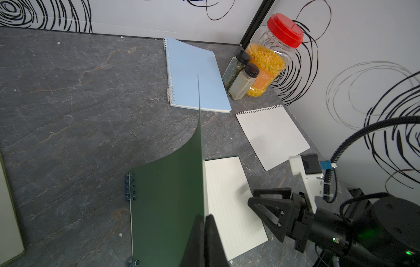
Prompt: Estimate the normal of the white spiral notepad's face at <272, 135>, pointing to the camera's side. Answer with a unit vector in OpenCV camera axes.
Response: (0.39, -0.49, -0.78)

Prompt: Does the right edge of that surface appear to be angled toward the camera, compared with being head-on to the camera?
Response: no

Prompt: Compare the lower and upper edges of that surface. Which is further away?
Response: upper

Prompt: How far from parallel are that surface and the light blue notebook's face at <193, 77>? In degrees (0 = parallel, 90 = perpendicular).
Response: 2 degrees

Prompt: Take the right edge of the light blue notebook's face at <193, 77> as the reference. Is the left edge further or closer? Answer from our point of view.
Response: closer

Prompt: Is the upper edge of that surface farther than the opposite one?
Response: yes

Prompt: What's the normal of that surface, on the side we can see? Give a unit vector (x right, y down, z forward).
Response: (0.42, -0.48, -0.77)

